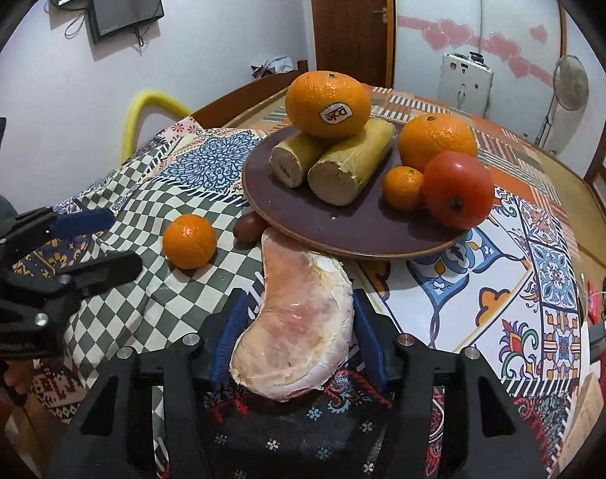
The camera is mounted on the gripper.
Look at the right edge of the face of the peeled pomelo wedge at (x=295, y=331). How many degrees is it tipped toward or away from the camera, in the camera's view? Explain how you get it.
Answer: Normal (right, down, forward): (-0.05, -0.79, -0.61)
Result: 5 deg toward the camera
